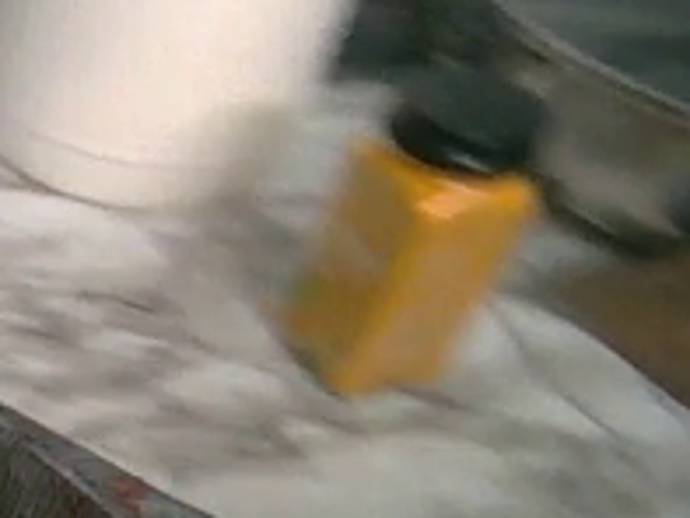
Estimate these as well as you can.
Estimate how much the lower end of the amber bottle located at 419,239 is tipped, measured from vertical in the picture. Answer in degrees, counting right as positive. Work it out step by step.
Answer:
Ends: lower 349,395; upper 492,75
Result: -24
